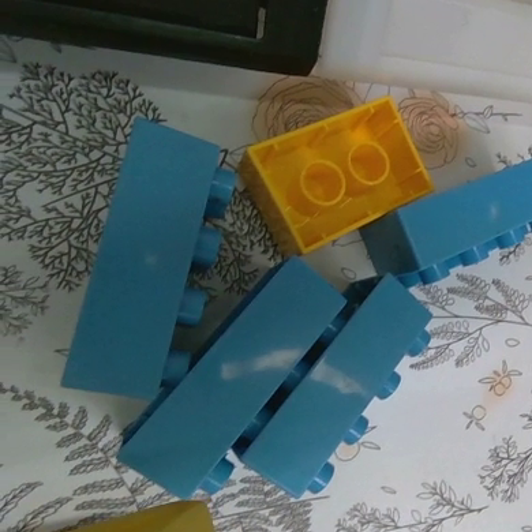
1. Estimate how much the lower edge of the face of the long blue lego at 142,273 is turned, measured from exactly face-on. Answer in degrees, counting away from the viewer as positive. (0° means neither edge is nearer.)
-7
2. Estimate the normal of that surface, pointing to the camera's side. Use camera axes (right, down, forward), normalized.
(0.17, -0.13, -0.98)
